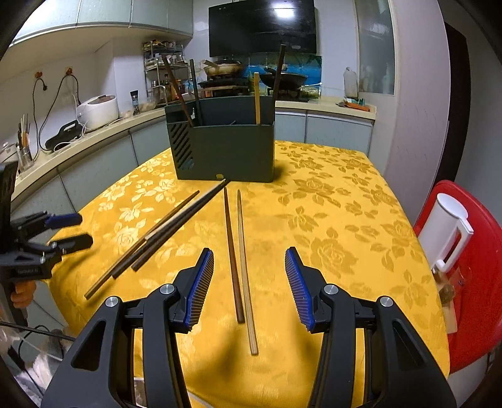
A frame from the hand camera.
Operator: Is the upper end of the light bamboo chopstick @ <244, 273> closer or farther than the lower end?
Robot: farther
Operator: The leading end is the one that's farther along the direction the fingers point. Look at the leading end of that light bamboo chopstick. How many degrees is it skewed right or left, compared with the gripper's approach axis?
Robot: 5° left
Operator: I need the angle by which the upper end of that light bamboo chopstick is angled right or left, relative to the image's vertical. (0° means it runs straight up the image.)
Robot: 6° left
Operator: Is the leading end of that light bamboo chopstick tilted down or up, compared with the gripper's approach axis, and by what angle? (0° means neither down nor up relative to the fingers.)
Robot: 19° up
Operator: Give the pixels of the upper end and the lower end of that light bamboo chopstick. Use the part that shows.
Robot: <237, 190> and <253, 355>
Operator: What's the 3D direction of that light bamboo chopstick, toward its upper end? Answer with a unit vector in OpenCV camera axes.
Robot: [-0.10, -0.55, 0.83]
